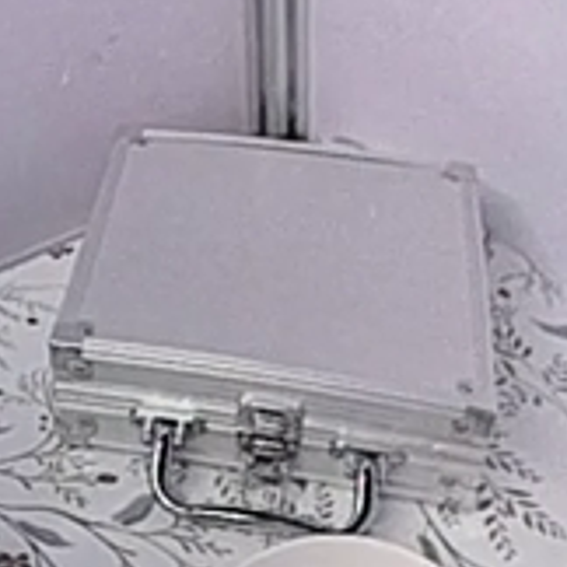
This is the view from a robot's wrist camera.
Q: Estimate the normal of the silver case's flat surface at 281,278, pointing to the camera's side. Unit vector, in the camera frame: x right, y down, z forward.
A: (0.07, -0.81, -0.59)
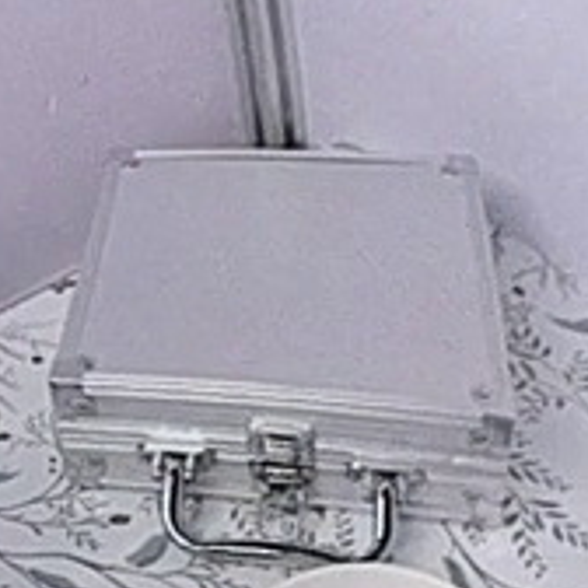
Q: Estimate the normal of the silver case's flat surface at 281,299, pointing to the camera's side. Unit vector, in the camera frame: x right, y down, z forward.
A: (-0.02, -0.81, -0.58)
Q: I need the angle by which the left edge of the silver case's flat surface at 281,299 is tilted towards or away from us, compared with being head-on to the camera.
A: 2 deg away.
